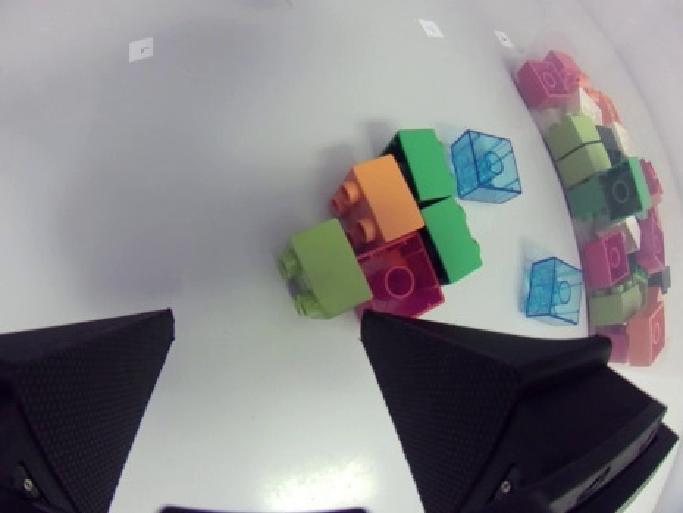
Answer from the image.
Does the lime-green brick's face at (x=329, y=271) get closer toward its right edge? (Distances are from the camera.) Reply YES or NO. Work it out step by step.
Normal (right, down, forward): (0.22, -0.18, -0.96)
Result: NO
